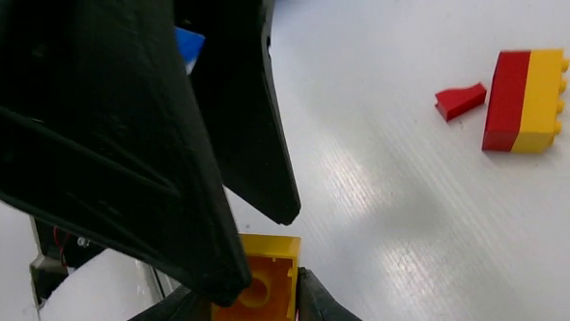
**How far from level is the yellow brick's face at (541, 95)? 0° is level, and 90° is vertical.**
2 degrees.

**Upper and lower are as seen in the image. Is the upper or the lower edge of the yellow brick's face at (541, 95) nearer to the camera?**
Lower.

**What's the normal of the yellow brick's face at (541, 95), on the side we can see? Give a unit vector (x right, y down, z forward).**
x=-0.32, y=-0.41, z=-0.86

